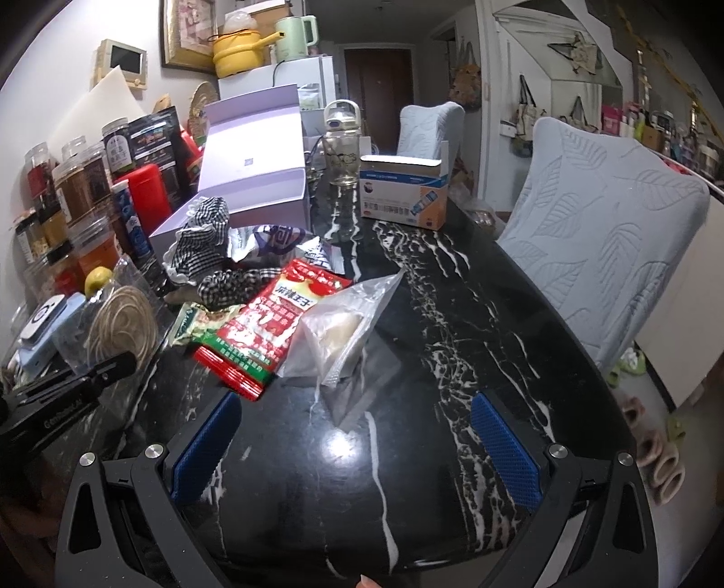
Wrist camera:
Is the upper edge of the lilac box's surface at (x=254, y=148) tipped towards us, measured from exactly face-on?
No
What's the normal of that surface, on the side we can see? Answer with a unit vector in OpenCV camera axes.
[0.07, -0.24, -0.97]
